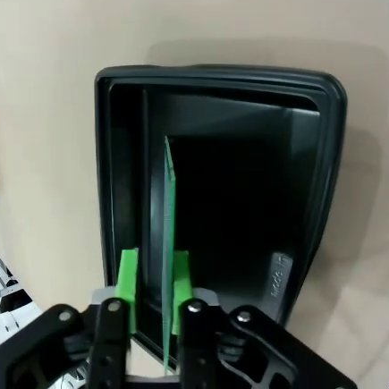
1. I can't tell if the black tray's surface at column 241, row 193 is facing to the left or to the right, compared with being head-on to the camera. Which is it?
left
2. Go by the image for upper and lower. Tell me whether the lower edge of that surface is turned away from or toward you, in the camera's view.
away
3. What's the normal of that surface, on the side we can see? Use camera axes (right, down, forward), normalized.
x=-0.64, y=0.25, z=-0.73
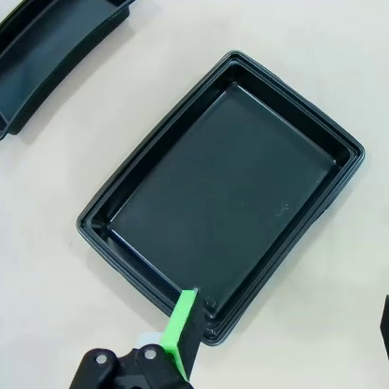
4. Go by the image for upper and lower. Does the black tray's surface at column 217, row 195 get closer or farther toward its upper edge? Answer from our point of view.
farther
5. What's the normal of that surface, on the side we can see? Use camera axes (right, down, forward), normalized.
x=-0.12, y=-0.19, z=-0.98
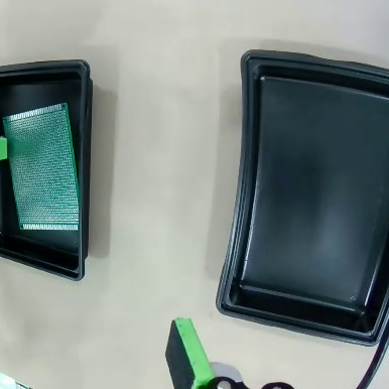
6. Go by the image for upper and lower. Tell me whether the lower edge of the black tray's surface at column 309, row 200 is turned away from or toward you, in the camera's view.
away
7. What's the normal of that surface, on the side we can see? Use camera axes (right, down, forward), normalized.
x=-0.23, y=0.17, z=-0.96
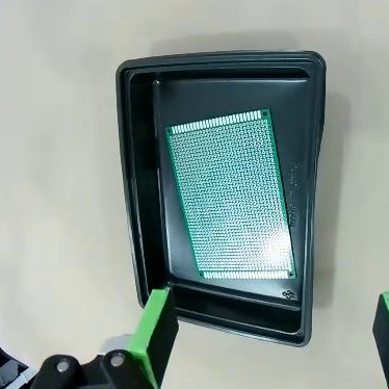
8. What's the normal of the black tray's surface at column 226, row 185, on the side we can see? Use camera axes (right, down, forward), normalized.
x=-0.47, y=0.27, z=-0.84
